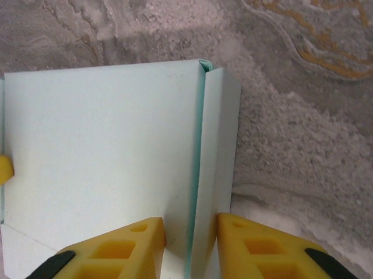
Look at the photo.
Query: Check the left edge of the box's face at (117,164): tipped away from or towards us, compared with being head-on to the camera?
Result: Away.
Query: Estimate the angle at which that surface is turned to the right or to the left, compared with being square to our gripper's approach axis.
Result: Left by 29 deg.
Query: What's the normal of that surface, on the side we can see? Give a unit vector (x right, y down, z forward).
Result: x=-0.46, y=0.04, z=-0.89
